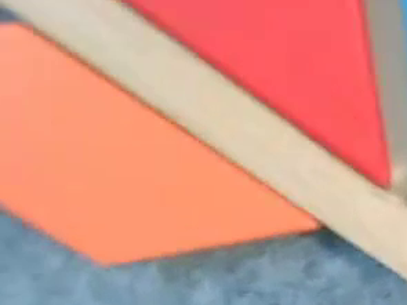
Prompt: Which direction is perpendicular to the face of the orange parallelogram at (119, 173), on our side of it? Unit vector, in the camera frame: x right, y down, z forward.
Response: x=-0.30, y=0.20, z=-0.93

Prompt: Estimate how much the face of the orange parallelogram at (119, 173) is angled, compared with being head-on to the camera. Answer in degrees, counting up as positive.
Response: -15

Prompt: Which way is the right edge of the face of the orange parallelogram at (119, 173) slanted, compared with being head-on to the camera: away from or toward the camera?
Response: toward

